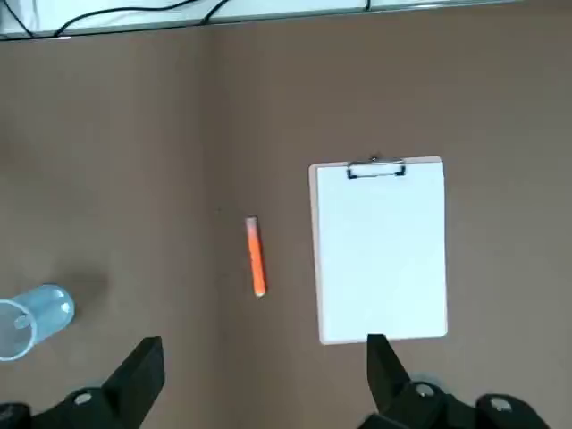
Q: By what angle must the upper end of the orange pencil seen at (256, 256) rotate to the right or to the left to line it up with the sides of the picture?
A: turn it 7° to the right
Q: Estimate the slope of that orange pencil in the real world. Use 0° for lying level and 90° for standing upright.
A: 0°
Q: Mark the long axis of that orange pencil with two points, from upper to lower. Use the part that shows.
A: (250, 216) and (261, 297)
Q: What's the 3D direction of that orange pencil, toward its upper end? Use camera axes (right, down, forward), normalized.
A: [-0.12, -0.99, -0.06]
